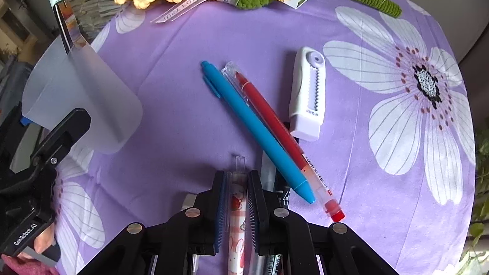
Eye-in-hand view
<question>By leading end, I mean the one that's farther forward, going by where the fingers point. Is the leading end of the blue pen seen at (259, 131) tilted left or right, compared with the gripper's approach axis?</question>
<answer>Left</answer>
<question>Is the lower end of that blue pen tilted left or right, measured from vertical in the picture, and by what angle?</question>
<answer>Right by 39°</answer>
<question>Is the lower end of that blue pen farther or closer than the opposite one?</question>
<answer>Closer</answer>
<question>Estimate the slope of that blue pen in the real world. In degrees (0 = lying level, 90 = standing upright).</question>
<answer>9°</answer>
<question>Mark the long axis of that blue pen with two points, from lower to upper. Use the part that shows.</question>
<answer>(314, 201) and (202, 61)</answer>
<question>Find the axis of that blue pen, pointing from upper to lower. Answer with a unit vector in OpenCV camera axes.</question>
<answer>(0.53, 0.72, -0.44)</answer>
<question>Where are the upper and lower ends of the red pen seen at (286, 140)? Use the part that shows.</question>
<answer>(226, 64) and (341, 219)</answer>
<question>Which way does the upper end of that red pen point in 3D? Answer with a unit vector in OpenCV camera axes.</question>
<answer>(-0.49, -0.76, 0.42)</answer>
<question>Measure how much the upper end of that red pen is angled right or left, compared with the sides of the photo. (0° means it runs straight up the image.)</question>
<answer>Left by 36°</answer>
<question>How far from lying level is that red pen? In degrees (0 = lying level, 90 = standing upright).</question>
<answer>7°</answer>
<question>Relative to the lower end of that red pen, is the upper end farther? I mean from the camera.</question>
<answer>Yep</answer>
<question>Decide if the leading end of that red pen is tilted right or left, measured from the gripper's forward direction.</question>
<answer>Left</answer>
